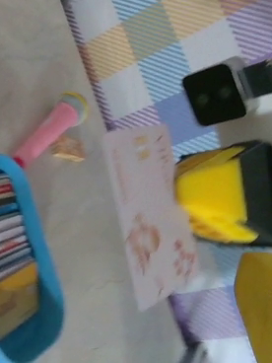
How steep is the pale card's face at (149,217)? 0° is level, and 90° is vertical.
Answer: 22 degrees
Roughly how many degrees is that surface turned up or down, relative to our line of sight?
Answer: up by 2 degrees
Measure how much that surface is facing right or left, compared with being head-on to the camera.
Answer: right by 48 degrees
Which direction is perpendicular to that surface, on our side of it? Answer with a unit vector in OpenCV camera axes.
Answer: [0.72, -0.08, -0.69]
